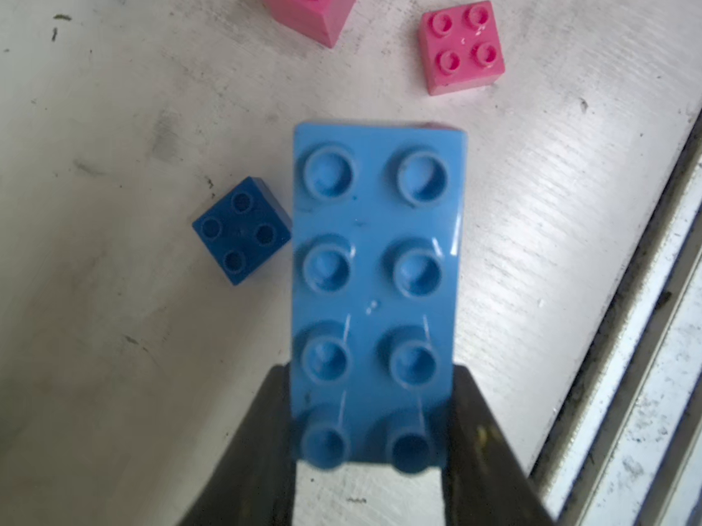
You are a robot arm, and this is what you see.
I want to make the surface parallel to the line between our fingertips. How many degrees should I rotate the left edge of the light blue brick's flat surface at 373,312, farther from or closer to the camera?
turn it farther from the camera by 1 degree
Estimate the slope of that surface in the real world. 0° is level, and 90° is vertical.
10 degrees
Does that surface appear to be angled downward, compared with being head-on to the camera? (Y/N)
Y
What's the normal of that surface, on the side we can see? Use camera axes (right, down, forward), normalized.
(-0.02, 0.33, -0.95)
